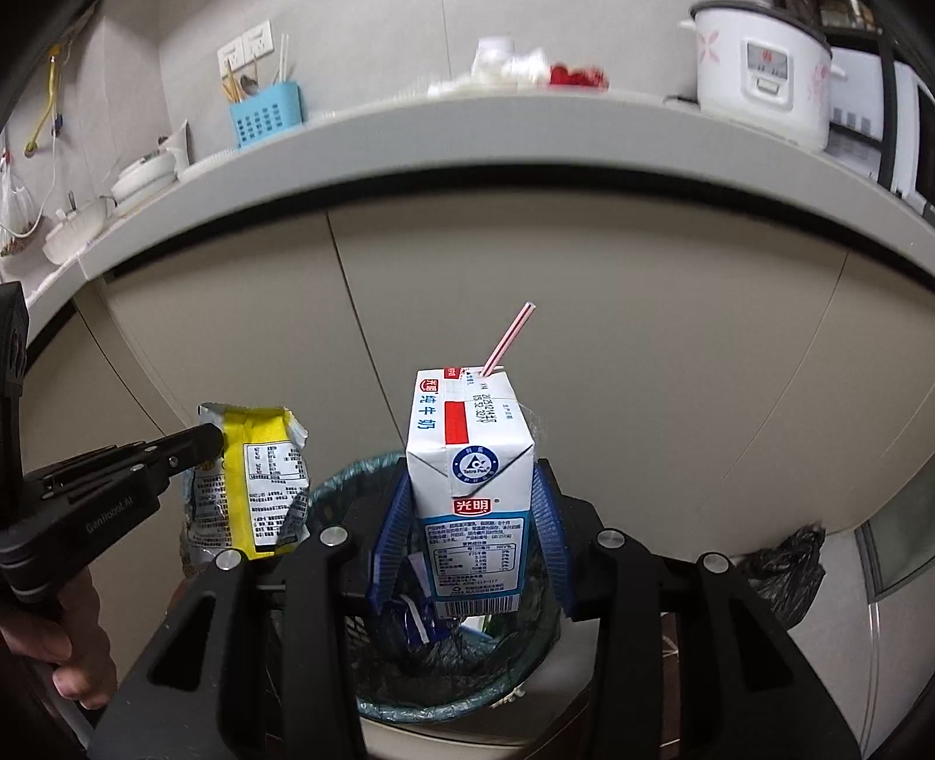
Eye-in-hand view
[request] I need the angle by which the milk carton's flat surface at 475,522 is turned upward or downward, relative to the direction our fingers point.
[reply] downward by 6 degrees
